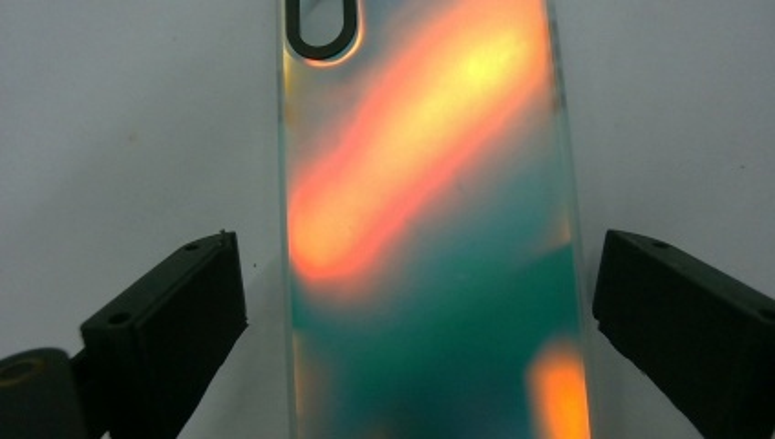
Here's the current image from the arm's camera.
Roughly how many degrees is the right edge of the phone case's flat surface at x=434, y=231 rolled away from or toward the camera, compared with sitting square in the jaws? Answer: Toward by 6 deg.
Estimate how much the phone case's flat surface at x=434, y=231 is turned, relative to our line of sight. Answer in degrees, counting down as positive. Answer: -4
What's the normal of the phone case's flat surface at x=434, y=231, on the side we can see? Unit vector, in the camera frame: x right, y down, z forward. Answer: (-0.10, -0.10, -0.99)
